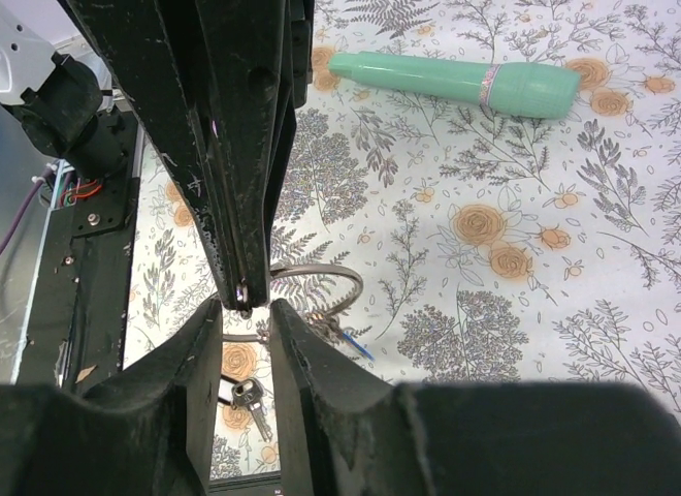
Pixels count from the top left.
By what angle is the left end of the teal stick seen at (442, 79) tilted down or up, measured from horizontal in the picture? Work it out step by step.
Ends: left (328, 62); right (575, 98)
Result: up by 8 deg

